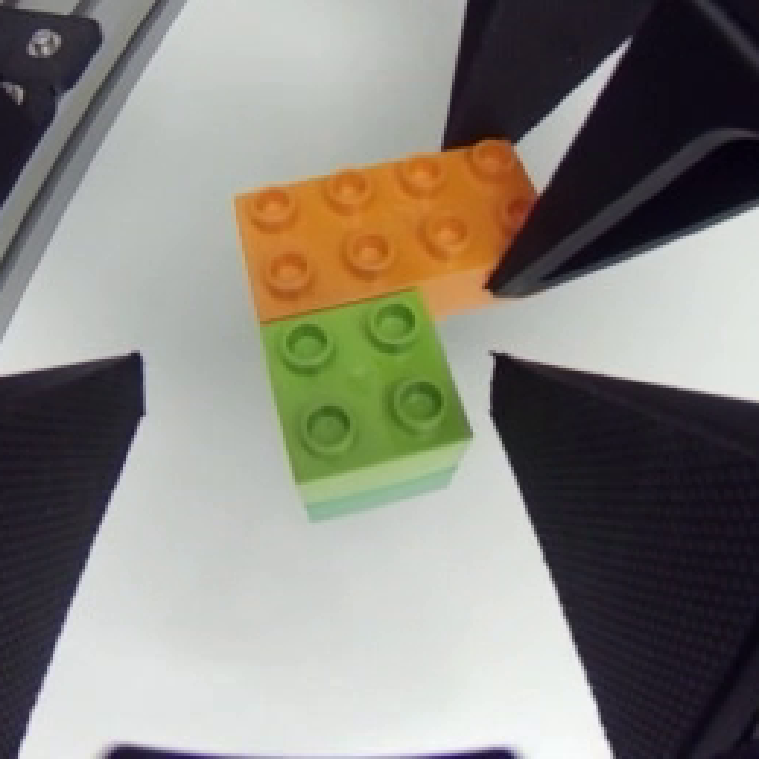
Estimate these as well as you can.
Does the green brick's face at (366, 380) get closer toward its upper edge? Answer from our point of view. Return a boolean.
False
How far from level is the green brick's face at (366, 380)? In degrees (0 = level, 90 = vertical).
5 degrees.
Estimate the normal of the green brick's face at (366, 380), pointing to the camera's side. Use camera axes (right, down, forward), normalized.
(0.02, -0.37, -0.93)
